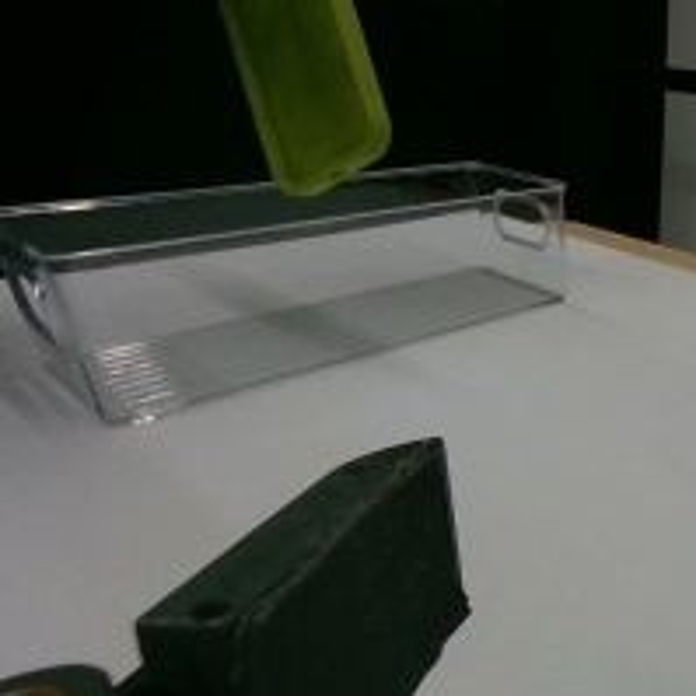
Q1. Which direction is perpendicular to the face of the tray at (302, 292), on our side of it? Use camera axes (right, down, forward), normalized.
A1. x=0.46, y=0.35, z=-0.81

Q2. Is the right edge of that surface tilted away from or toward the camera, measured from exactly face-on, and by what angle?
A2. 26° away from the camera

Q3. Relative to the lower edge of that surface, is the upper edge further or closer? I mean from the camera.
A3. Closer

